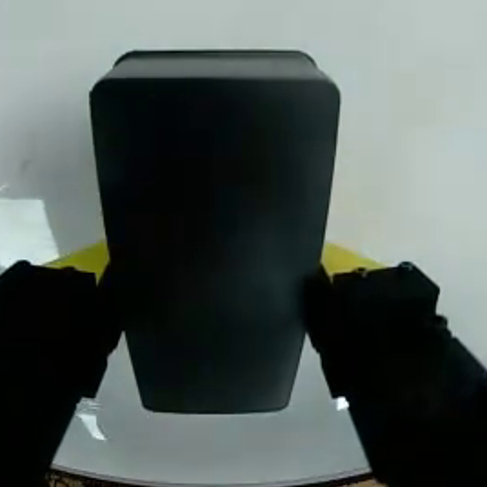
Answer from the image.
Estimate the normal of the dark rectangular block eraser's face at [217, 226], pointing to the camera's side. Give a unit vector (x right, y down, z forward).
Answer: (0.08, 0.56, -0.83)
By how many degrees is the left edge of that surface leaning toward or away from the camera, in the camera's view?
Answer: toward the camera by 1 degree
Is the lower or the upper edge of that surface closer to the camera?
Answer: the upper edge
